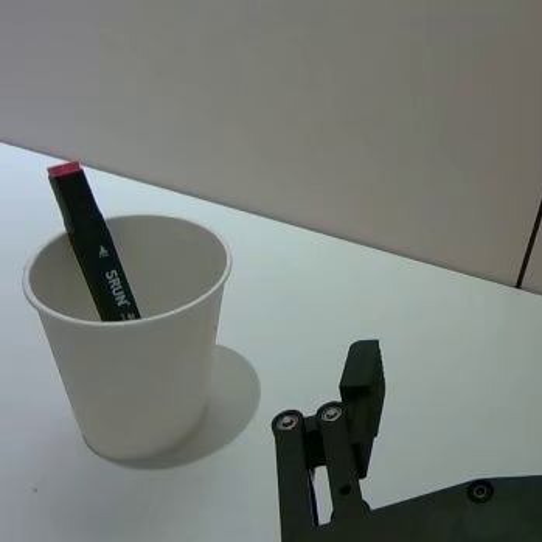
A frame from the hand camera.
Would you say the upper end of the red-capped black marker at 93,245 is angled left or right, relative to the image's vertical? left
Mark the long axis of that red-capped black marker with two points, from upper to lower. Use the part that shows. 63,164 and 122,324
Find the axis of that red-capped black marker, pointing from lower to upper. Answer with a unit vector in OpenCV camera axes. x=-0.30, y=-0.92, z=-0.23
